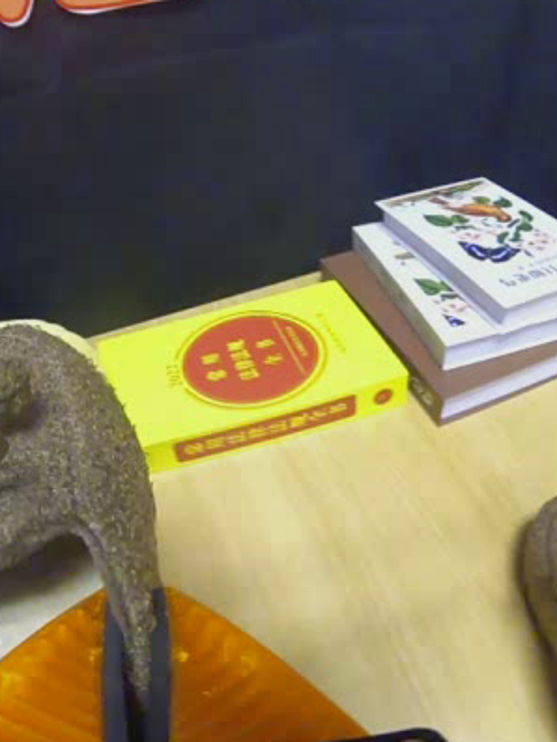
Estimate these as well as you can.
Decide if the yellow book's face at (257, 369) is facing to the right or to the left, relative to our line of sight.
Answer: to the left
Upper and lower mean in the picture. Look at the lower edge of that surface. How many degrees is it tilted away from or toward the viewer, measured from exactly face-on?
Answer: 47 degrees toward the viewer
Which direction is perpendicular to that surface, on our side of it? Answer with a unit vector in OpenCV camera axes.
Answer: x=-0.09, y=-0.72, z=-0.68
